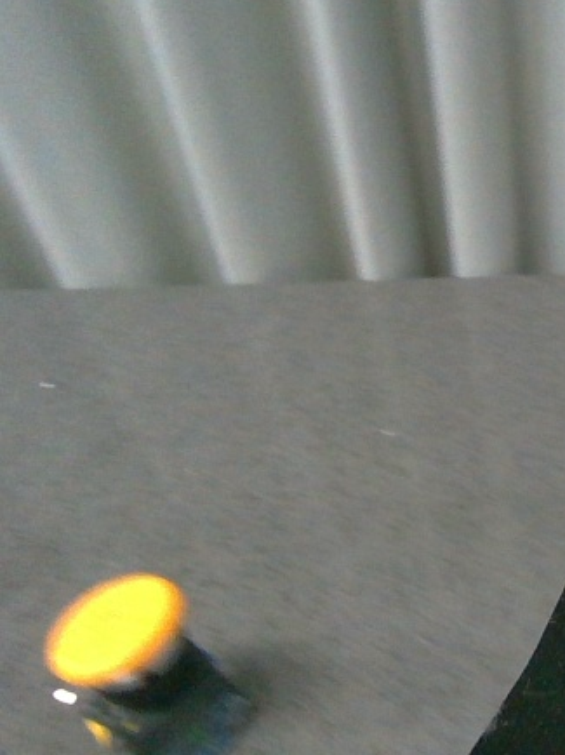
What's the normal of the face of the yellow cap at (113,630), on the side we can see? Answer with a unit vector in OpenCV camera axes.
x=-0.33, y=-0.80, z=-0.49

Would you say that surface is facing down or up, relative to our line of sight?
up

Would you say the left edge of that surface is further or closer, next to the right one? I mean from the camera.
further

